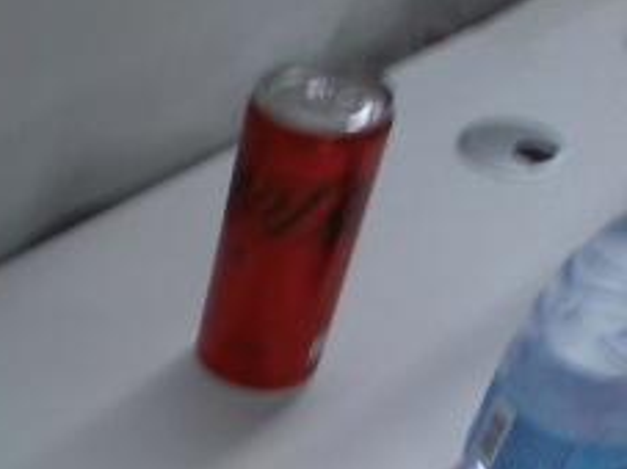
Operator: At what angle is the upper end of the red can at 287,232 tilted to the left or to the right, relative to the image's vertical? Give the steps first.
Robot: Ends: upper 331,68; lower 246,385
Result: 15° right
